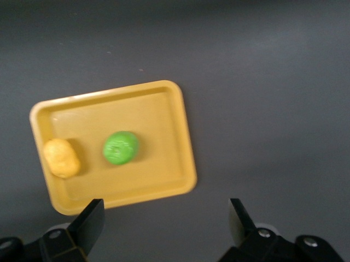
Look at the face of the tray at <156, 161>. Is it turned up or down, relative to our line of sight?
down
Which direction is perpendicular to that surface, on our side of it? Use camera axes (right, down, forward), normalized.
x=0.06, y=0.11, z=-0.99
